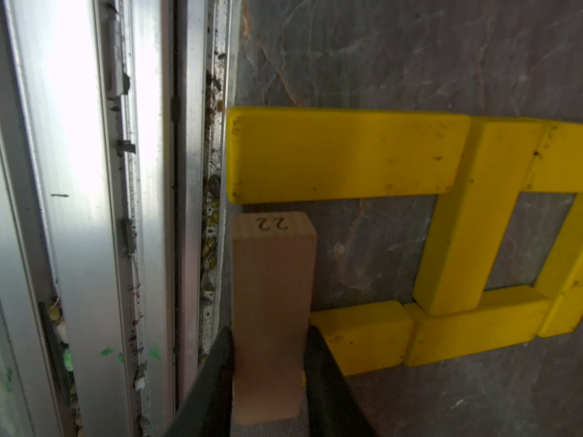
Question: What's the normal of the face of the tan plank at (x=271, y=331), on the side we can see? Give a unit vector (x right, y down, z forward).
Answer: x=0.24, y=0.38, z=-0.89

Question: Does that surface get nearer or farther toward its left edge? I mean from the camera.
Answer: nearer

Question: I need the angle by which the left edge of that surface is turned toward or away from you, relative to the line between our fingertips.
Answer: 9 degrees toward

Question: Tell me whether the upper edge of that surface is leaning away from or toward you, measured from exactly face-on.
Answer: toward

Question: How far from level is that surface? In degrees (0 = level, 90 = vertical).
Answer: 6 degrees

